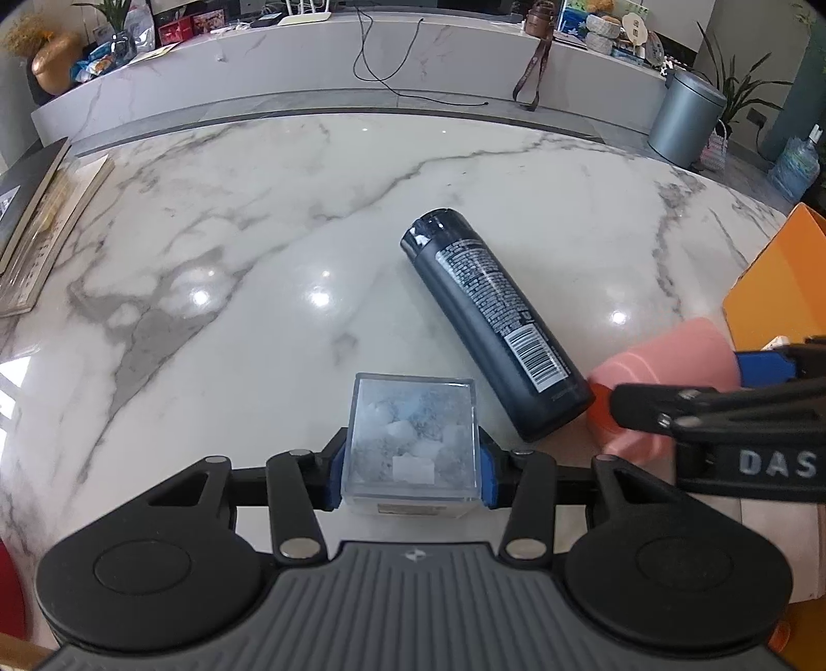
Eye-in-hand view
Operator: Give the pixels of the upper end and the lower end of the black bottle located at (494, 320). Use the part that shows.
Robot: (420, 217) and (562, 425)
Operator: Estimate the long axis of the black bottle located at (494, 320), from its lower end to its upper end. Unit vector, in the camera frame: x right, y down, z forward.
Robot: [-0.42, -0.77, 0.48]
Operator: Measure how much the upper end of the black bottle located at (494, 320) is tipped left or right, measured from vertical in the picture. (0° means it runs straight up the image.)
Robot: 34 degrees left
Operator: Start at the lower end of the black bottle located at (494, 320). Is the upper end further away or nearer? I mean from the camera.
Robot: further away
